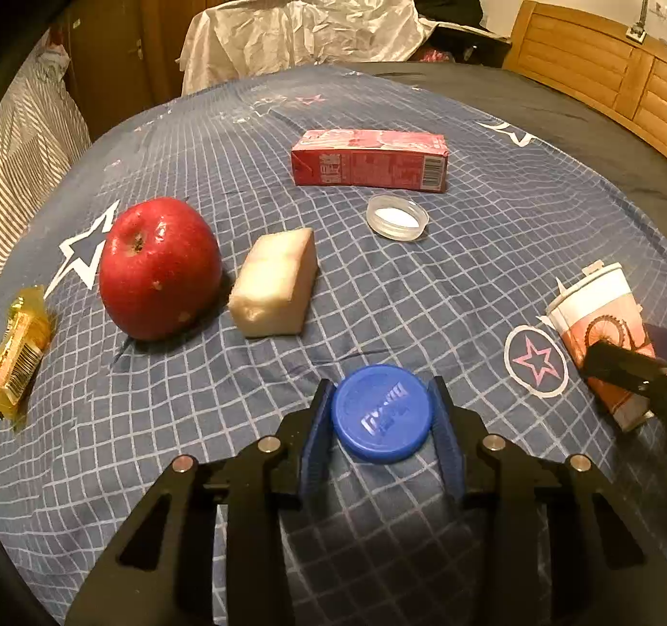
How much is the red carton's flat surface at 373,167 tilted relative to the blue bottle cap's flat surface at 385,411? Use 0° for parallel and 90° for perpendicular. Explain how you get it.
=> Normal (right, down, forward): (-0.18, 0.72, -0.67)
Other normal: (-0.11, -0.57, -0.81)
Result: 81 degrees.
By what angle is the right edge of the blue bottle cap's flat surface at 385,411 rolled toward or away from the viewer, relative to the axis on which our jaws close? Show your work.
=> Normal (right, down, forward): (-0.11, -0.57, -0.81)
Line between the fingertips: (0.99, 0.00, -0.15)
Result: Away by 1 degree.
